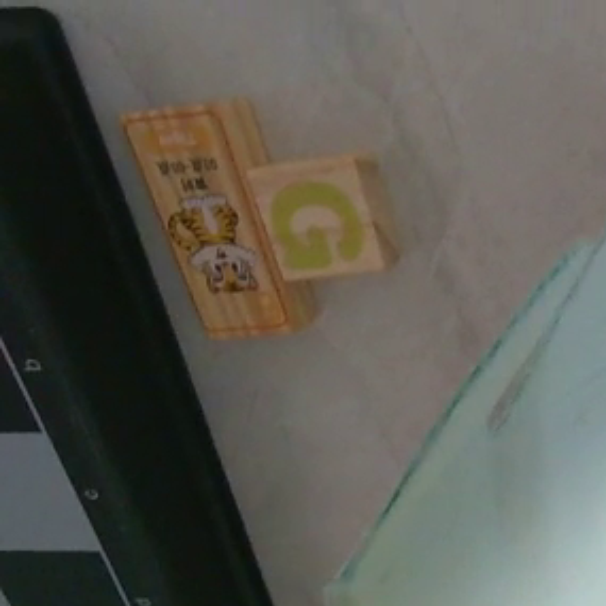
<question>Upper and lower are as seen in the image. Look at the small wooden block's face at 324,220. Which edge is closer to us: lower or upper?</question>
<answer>Upper.</answer>
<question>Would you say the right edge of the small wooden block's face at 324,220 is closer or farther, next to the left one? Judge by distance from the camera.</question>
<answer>Closer.</answer>
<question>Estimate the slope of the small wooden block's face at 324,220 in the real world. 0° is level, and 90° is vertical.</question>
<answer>1 degree.</answer>
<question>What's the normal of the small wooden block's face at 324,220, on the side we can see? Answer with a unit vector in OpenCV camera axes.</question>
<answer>[-0.43, 0.34, -0.84]</answer>
